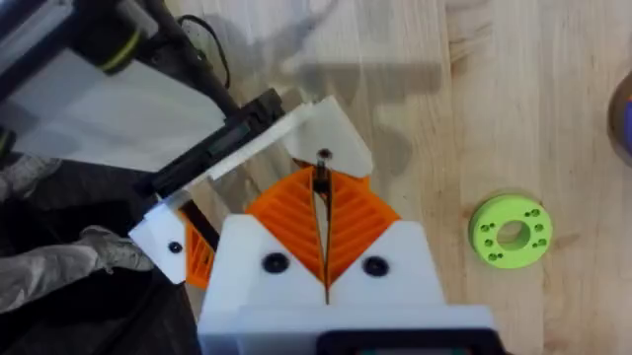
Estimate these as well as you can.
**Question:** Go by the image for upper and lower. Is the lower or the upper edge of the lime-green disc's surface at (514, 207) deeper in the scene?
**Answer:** lower

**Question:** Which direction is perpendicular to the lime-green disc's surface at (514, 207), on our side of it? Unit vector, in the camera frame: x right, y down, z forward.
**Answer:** [-0.05, 0.26, -0.97]

